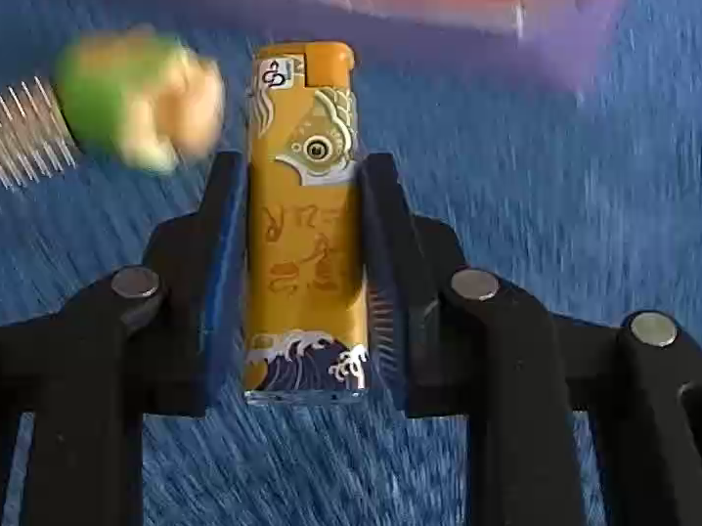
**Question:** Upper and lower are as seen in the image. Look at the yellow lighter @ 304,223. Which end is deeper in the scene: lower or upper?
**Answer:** upper

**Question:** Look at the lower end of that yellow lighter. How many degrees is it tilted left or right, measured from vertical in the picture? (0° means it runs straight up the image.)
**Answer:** 2° right

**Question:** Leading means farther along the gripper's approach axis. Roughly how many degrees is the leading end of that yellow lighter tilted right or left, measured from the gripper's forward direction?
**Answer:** 3° left

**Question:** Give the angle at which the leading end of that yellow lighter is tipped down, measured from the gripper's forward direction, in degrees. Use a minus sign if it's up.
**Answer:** -37

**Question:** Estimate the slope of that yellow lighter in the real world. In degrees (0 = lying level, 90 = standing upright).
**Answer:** 5°

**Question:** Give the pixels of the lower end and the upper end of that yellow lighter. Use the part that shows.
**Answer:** 312,402 and 297,43

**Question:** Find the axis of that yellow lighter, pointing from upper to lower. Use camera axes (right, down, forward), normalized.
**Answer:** (0.07, 0.96, -0.26)

